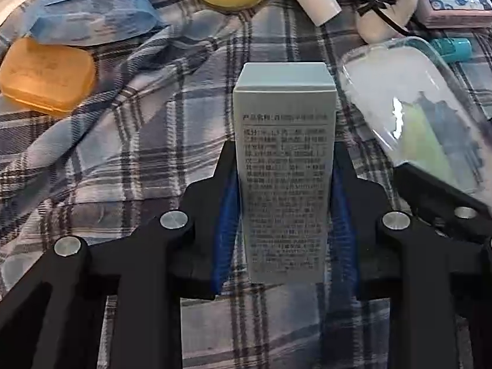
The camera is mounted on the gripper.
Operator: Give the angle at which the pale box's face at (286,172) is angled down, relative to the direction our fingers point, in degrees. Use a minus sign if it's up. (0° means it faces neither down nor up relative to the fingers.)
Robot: -10
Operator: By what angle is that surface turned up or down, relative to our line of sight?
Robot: down by 23°
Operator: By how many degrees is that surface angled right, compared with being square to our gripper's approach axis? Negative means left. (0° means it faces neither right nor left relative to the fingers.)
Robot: 0
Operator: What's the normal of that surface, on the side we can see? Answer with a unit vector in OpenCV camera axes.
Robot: [-0.09, 0.42, -0.90]
